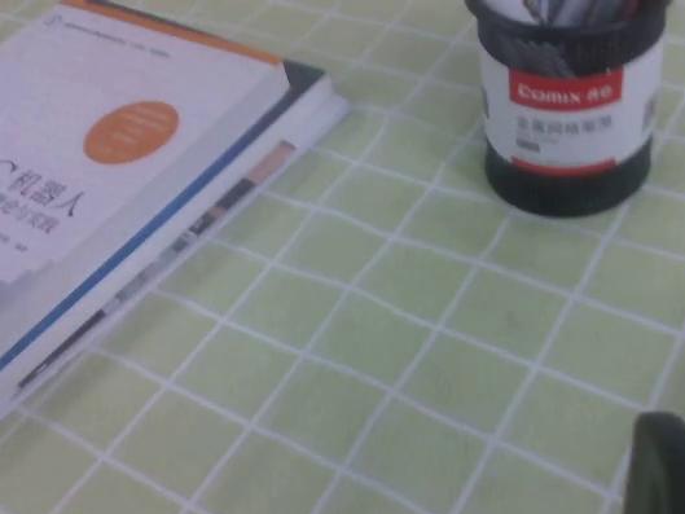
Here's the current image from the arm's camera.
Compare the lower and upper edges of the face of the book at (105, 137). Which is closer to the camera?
the lower edge
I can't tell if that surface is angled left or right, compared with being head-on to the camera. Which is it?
left
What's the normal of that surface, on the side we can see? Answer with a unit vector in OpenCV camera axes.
(-0.18, -0.68, -0.71)
